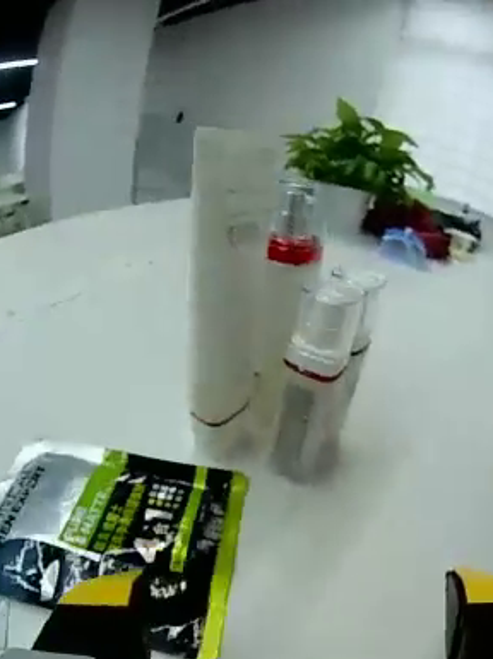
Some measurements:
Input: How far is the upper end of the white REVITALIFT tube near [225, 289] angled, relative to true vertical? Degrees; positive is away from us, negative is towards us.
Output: 1
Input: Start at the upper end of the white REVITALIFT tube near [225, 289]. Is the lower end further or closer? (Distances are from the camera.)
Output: Further.
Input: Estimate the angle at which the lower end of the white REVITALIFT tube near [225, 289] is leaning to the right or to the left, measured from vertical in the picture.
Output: 4° left.
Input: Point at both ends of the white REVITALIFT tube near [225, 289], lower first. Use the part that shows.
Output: [219, 454] and [241, 128]
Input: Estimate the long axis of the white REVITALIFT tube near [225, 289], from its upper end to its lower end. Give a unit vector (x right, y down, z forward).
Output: x=-0.07, y=0.89, z=0.45
